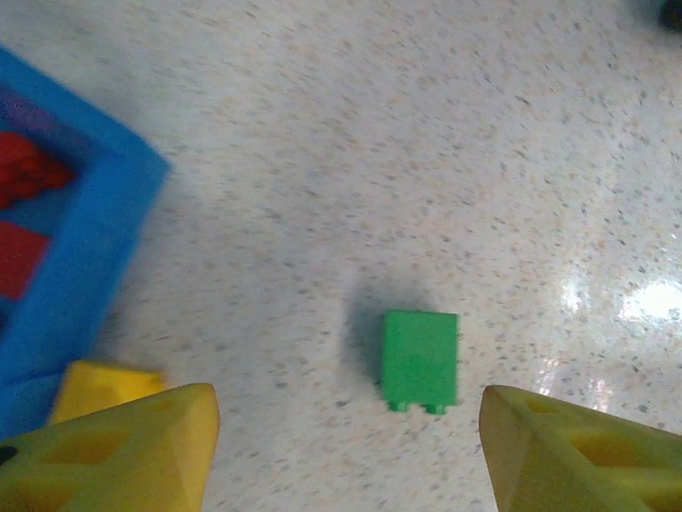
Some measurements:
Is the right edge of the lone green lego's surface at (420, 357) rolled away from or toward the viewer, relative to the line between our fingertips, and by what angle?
7° toward the viewer

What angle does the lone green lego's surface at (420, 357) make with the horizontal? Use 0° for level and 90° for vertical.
5°

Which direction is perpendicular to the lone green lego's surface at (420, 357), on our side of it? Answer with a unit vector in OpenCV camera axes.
x=-0.14, y=-0.21, z=-0.97

